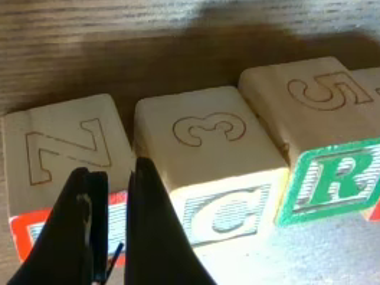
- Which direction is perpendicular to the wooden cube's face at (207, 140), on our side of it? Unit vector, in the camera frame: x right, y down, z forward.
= x=0.13, y=-0.64, z=-0.76
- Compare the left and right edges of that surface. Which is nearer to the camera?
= The left edge
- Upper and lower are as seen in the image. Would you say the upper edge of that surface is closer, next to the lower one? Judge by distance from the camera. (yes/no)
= No
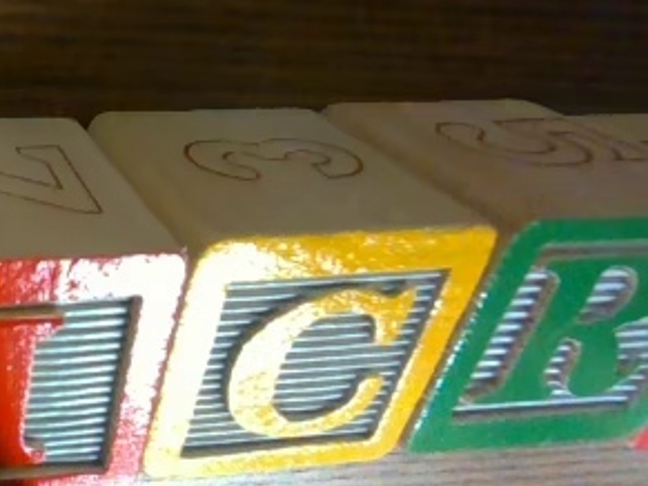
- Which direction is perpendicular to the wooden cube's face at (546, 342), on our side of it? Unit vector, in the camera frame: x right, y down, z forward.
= x=0.53, y=0.50, z=-0.69
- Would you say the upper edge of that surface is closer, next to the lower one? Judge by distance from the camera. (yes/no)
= Yes
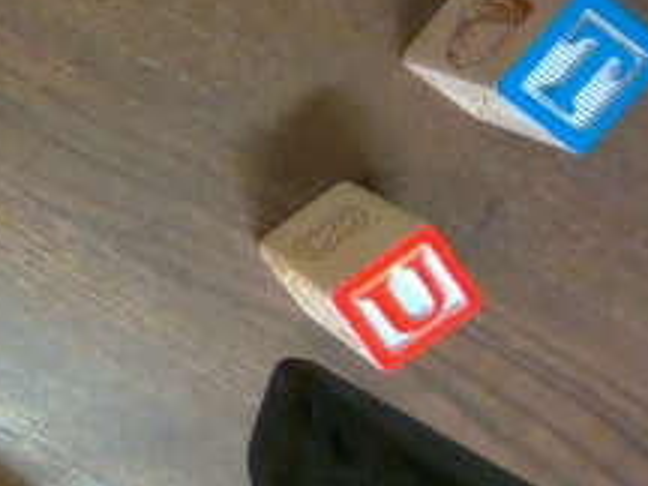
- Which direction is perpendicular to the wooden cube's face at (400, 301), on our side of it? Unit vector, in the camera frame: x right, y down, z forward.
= x=0.53, y=0.38, z=-0.76
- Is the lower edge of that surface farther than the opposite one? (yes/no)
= Yes
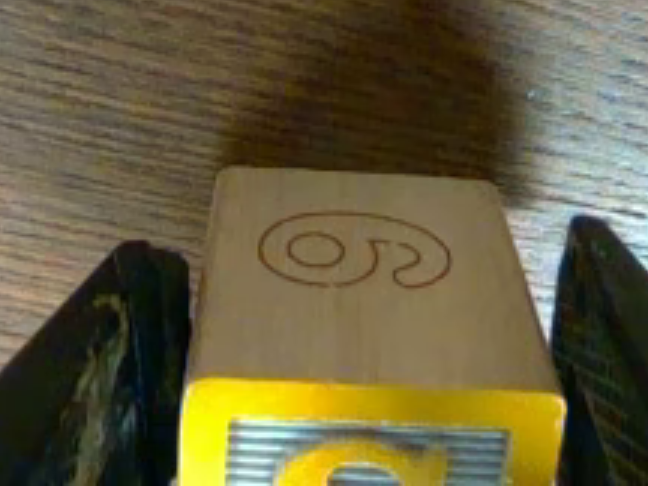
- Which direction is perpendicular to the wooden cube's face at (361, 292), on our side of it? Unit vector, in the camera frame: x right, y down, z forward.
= x=0.06, y=-0.81, z=-0.58
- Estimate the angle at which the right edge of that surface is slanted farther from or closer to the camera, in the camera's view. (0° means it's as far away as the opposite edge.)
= 7° farther from the camera
